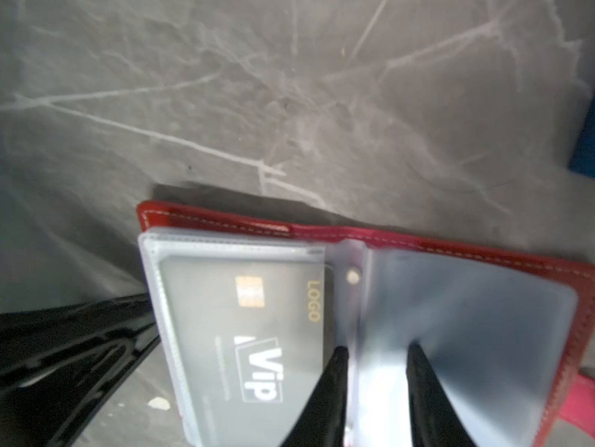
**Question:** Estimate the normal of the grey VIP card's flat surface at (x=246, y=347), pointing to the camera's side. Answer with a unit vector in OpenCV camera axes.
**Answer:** x=-0.30, y=0.32, z=-0.90

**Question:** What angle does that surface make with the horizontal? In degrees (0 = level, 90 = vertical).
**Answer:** 5°

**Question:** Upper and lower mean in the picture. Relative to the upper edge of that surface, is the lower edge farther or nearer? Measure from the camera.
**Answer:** farther

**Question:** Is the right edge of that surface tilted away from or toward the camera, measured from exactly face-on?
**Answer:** toward

